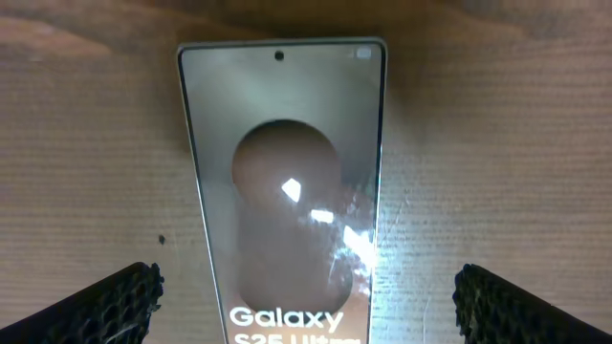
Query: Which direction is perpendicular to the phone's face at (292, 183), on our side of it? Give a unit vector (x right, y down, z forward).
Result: x=-0.04, y=0.37, z=-0.93
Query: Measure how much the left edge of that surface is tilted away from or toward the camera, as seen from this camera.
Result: 5° away
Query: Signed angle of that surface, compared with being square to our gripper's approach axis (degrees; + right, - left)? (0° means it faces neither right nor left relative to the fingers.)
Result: -2
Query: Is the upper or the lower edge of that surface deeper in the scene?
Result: Lower
